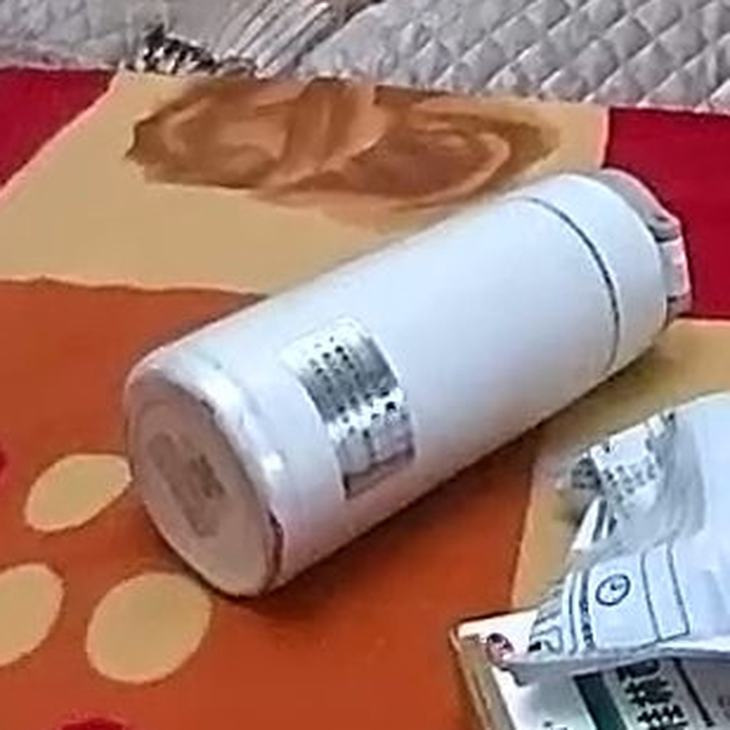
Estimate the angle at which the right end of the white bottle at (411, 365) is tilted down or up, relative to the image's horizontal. 29° up.
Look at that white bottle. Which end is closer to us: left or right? The left end.
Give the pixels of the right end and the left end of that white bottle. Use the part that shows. (677, 222) and (150, 515)
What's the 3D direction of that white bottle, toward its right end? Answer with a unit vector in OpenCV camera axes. (0.73, -0.39, 0.56)
